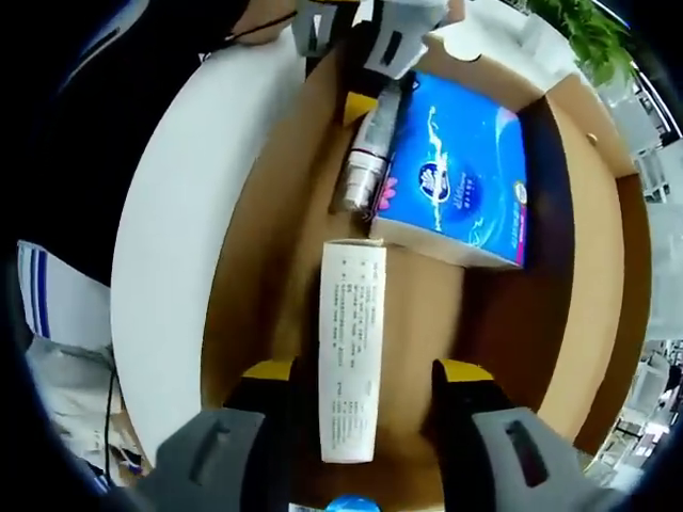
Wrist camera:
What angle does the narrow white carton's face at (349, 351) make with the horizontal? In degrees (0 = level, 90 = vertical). 0 deg
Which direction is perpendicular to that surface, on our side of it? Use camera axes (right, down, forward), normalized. [-0.02, -0.13, -0.99]
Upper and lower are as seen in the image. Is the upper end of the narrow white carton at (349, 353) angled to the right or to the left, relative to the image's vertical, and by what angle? 3 deg to the right
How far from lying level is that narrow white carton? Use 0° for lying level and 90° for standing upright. 0 deg
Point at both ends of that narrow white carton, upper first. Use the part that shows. (355, 239) and (343, 463)
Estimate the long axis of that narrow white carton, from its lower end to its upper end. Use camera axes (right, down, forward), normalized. [0.07, -0.99, 0.13]
